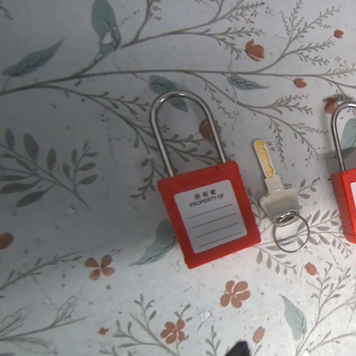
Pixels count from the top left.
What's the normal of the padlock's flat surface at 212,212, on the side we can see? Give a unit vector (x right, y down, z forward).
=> x=-0.18, y=-0.05, z=-0.98
